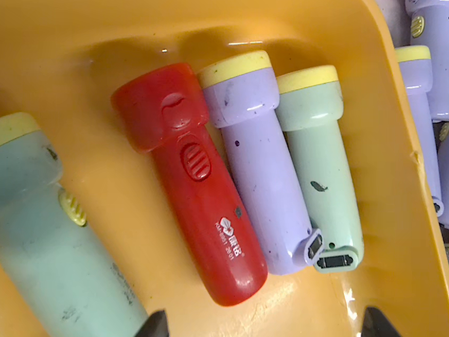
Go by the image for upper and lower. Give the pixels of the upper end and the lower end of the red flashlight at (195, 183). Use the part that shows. (145, 74) and (247, 298)
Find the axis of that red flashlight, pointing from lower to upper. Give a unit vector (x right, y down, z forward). [-0.44, -0.89, -0.14]
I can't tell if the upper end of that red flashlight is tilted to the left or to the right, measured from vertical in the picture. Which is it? To the left
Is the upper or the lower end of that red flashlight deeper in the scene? The lower end
